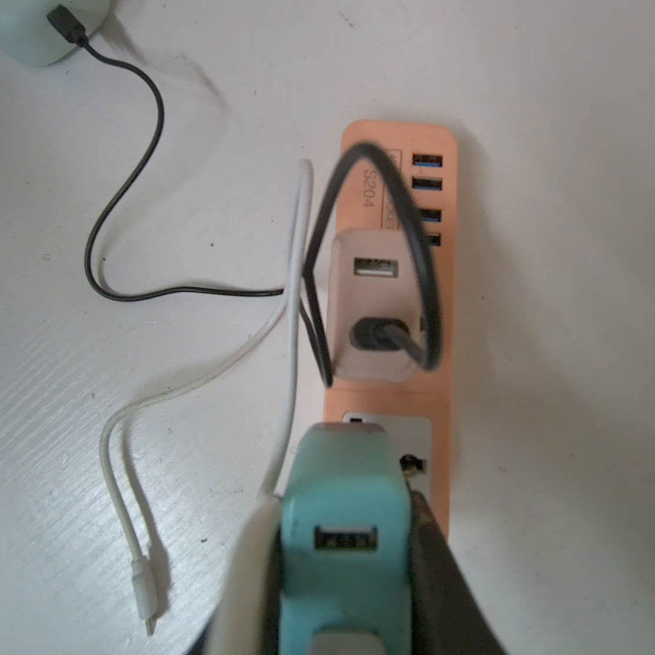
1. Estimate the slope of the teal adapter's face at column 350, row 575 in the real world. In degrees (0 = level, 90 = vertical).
6°
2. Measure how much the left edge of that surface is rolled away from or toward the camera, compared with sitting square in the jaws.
toward by 1°
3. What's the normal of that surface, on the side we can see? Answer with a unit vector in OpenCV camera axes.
x=-0.01, y=0.02, z=-1.00
